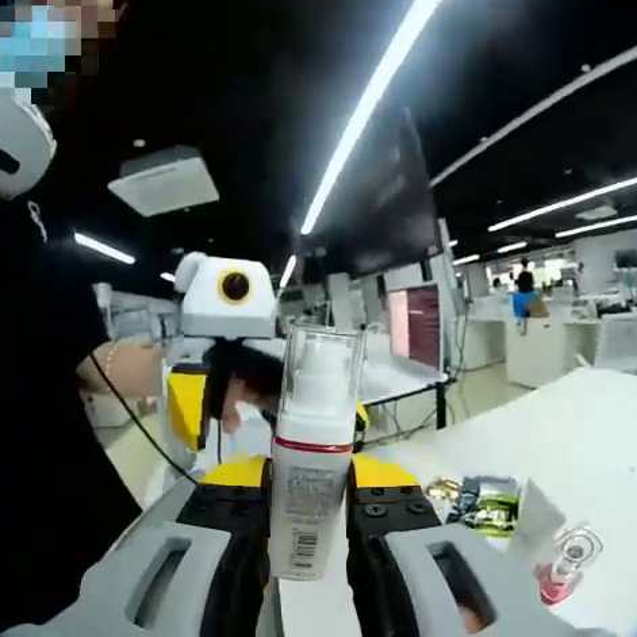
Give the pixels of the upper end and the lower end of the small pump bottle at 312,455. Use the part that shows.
326,327 and 295,579
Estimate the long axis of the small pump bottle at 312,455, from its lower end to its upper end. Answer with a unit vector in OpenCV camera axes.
(0.10, -0.99, 0.01)
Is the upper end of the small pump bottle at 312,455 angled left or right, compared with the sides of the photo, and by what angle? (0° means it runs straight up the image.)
Right by 7 degrees.
